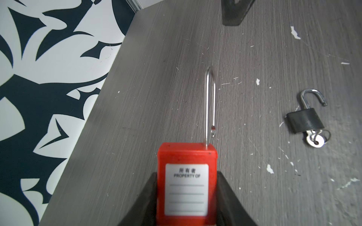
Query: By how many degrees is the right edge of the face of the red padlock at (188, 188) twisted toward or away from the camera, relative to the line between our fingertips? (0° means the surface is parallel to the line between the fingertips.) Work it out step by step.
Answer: Normal (right, down, forward): [-0.03, -0.05, -1.00]
Line between the fingertips: [1.00, 0.00, -0.02]
Result: 0°
